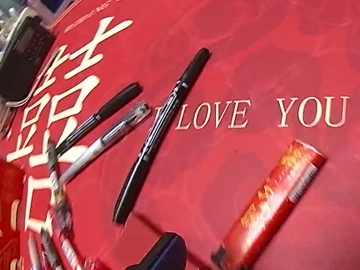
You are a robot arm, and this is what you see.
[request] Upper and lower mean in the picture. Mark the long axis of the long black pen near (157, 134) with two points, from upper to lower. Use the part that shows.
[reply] (207, 48) and (117, 224)
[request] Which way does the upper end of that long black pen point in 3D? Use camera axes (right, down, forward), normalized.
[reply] [0.47, -0.88, 0.07]
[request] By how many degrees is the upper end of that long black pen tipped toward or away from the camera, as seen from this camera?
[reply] 2 degrees away from the camera
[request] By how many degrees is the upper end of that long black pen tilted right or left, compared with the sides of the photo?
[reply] 27 degrees right
